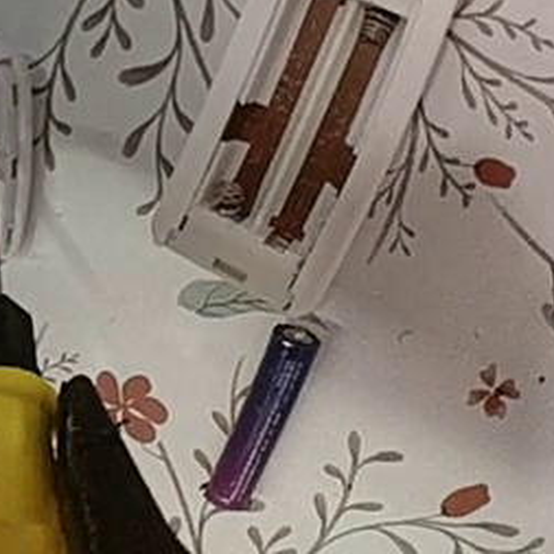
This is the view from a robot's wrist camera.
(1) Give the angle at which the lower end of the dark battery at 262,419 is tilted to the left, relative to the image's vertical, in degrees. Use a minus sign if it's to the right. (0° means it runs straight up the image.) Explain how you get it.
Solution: Ends: lower 219,508; upper 301,327
Result: 25
